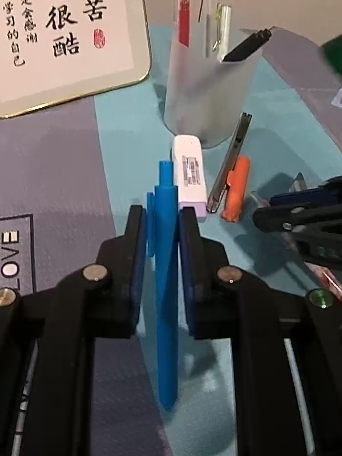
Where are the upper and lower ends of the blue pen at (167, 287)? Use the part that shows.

(165, 160) and (169, 411)

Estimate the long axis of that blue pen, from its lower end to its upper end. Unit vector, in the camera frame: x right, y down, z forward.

(-0.02, -0.97, 0.22)

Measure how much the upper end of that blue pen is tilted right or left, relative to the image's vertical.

left by 1 deg

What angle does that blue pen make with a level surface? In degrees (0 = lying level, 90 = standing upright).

15 deg

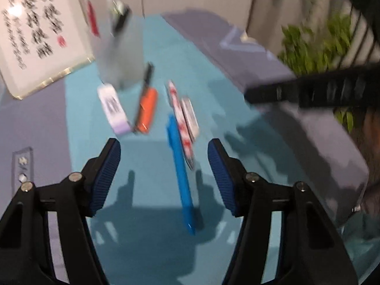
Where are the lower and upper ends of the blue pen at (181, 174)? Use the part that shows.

(192, 235) and (170, 113)

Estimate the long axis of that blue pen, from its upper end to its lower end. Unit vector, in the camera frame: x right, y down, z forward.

(0.21, 0.85, -0.48)

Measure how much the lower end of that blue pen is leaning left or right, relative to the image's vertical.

right by 11 deg

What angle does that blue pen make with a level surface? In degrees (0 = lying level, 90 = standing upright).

2 deg

